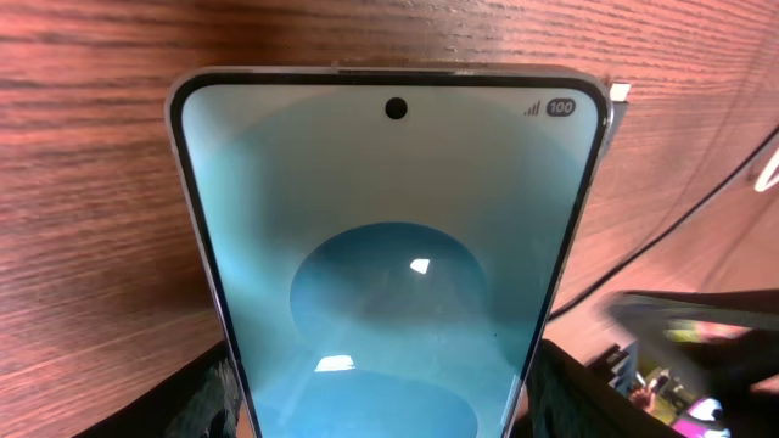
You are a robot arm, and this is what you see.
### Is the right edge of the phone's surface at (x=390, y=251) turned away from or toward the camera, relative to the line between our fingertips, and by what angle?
away from the camera by 3 deg

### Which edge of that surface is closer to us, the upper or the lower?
the upper edge

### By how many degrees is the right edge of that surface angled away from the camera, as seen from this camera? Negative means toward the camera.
3

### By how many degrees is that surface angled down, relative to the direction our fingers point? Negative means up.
3

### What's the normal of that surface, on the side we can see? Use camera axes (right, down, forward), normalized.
x=0.04, y=0.48, z=-0.88

